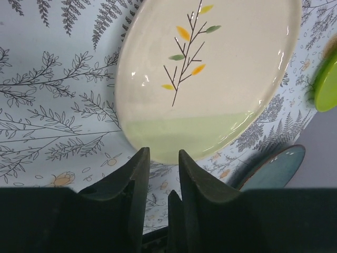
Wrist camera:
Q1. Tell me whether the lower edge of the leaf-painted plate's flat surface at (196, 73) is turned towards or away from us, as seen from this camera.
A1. Away

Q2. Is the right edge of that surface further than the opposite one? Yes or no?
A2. Yes

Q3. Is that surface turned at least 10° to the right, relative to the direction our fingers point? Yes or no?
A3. Yes

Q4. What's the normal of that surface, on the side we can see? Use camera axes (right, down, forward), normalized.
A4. (0.50, 0.57, -0.65)

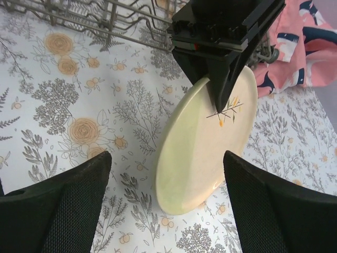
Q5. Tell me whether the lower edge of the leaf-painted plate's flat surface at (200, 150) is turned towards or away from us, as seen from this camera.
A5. Away

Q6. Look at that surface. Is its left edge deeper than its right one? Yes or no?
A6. No

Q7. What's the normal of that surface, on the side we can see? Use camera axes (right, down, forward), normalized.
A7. (0.69, 0.36, -0.63)

